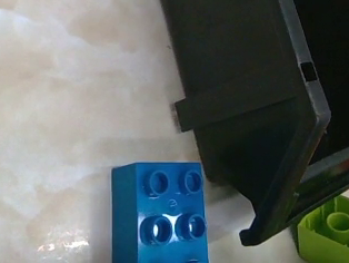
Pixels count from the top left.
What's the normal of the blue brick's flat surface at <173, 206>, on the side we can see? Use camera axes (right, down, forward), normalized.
[0.54, -0.15, -0.83]
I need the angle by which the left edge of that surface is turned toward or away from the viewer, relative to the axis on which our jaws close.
Toward by 36 degrees
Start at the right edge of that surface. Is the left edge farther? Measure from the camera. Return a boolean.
False
